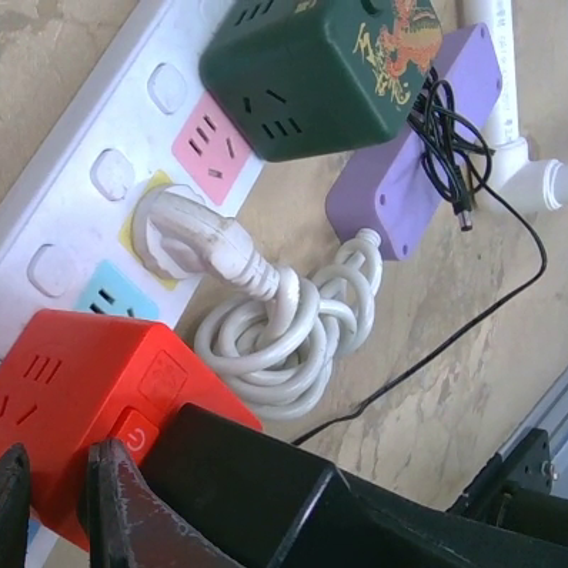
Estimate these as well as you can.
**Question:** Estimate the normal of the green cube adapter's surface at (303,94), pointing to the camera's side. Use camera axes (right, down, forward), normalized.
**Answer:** [-0.42, 0.77, -0.49]

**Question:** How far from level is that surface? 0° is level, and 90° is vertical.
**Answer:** 89 deg

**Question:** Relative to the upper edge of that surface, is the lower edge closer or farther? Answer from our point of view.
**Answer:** Farther

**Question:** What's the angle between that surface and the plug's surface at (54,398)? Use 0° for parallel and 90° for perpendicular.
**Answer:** 86 deg

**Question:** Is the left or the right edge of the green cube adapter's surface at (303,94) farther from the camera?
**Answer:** Left

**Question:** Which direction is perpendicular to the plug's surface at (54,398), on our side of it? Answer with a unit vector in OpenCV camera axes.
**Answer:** [-0.47, -0.58, -0.67]

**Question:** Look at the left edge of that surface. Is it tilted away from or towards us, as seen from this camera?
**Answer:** Away

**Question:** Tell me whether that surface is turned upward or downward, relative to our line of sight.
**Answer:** Up

